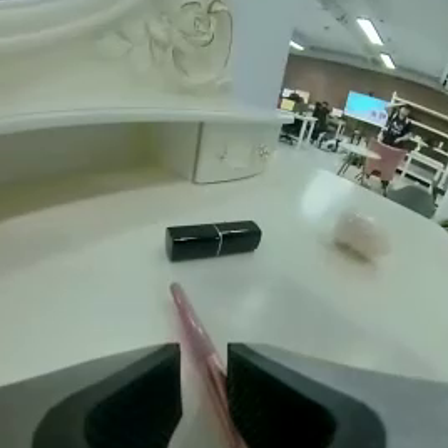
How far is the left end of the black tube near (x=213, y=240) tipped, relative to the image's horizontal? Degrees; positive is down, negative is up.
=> 6
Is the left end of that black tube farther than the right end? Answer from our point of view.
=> No.
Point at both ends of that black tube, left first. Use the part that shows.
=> (x=165, y=245) and (x=262, y=235)
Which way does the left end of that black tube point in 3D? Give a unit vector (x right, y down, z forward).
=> (-0.91, 0.08, -0.41)
